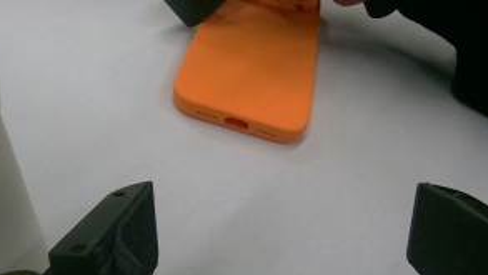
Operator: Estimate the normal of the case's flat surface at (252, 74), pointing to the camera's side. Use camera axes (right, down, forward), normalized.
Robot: [0.21, -0.65, -0.73]
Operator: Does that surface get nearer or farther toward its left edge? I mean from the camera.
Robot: nearer
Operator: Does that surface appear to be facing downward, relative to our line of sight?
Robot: no
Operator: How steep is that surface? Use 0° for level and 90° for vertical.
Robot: 1°
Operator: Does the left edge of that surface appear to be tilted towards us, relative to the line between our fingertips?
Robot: yes
